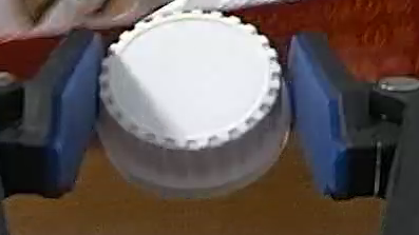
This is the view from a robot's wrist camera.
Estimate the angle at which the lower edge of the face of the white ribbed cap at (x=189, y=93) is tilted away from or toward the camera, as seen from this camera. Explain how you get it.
Normal (right, down, forward): [-0.06, -0.57, -0.82]
Result: 37° toward the camera

